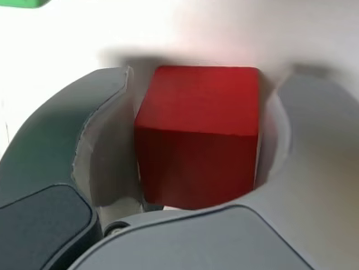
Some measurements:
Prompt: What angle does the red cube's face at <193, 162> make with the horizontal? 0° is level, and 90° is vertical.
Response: 4°

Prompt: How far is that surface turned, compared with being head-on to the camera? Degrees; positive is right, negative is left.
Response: -11

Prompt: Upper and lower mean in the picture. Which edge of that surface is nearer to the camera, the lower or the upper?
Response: The upper edge

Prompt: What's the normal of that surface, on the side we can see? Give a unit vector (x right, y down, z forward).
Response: (-0.17, 0.60, -0.78)

